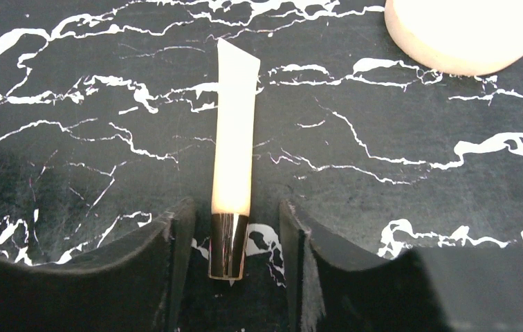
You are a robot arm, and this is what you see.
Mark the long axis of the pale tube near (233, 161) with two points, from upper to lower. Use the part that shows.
(239, 40) and (227, 279)
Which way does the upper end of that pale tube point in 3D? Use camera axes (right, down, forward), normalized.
(0.01, -0.93, 0.36)
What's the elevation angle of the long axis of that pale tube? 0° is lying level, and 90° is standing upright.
2°
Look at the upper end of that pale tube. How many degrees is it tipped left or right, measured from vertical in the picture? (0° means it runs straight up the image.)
Right by 3°
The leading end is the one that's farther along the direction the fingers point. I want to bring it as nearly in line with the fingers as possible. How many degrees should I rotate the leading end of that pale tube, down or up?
Turn it down by 20°
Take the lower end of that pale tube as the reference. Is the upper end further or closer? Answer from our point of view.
Further
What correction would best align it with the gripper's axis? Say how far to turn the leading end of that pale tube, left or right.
Turn it left by 2°
